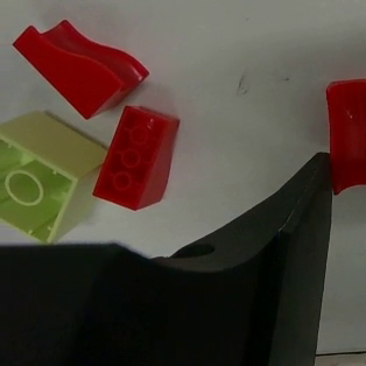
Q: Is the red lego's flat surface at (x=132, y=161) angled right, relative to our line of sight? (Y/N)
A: N
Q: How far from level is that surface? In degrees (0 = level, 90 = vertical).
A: 21 degrees.
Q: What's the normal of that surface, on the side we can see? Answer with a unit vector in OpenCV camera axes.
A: x=-0.33, y=0.13, z=-0.93
